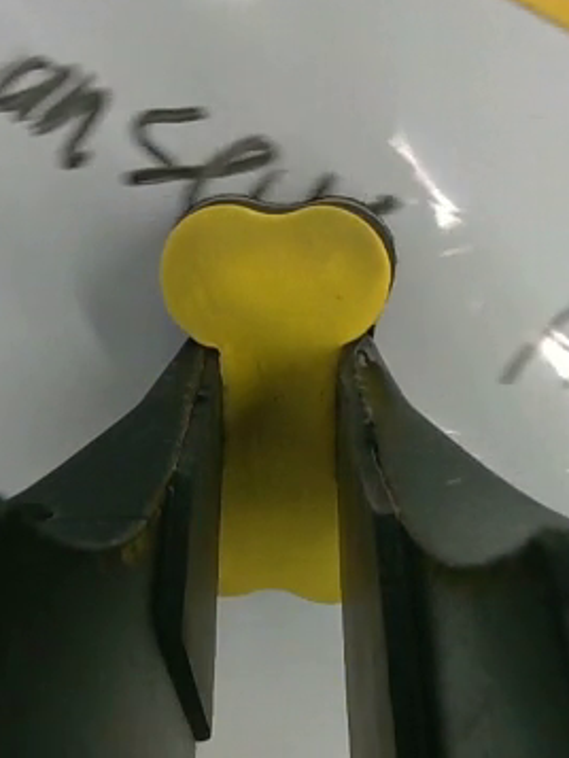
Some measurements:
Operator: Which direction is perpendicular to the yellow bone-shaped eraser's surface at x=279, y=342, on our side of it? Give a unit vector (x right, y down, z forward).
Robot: x=-0.03, y=0.31, z=-0.95
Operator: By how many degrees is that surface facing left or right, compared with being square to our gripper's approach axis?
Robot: Left by 2 deg.
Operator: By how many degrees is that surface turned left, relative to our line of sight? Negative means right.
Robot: 2
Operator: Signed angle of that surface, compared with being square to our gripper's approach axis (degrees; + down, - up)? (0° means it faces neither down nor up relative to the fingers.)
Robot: -41
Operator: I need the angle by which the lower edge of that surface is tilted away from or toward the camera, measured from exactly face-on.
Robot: Away by 16 deg.
